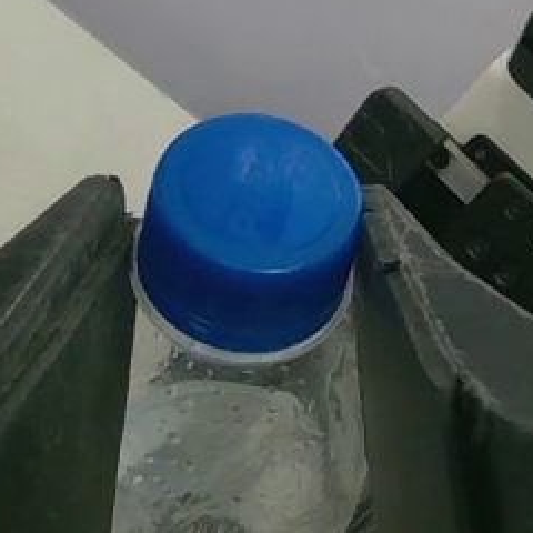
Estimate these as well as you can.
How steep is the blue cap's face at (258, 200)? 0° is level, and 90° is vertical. 28 degrees
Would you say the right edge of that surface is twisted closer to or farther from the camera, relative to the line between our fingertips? Farther
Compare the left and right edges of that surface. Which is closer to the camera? Left
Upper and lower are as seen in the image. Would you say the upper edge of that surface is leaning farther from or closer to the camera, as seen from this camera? Farther
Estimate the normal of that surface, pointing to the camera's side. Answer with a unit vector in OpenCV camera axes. (0.16, -0.55, -0.82)
